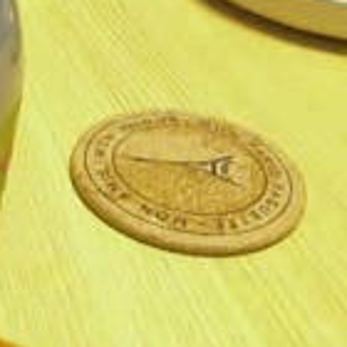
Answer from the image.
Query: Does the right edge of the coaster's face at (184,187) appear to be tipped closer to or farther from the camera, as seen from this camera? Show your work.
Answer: Normal (right, down, forward): x=0.19, y=-0.81, z=-0.56
Result: farther from the camera
